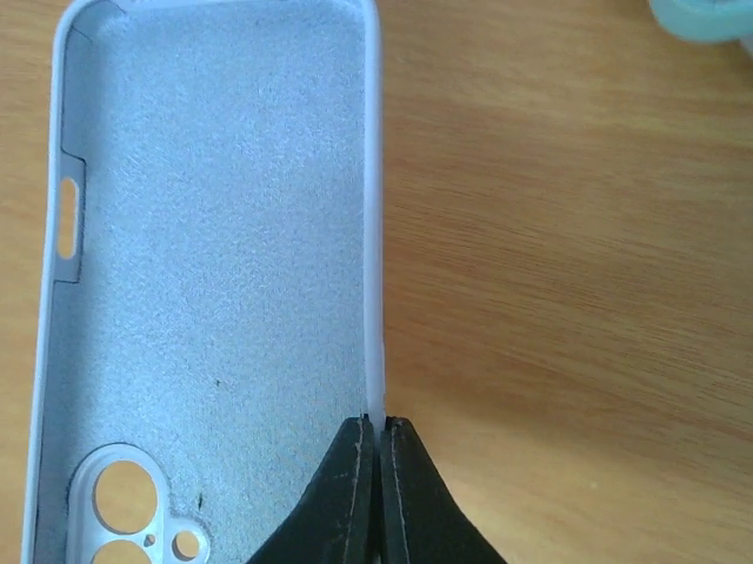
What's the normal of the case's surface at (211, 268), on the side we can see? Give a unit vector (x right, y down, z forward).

x=-0.13, y=-0.07, z=-0.99

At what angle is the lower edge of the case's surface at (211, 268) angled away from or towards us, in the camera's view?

towards by 6°

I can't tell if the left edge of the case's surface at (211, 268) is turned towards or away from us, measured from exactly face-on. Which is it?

away

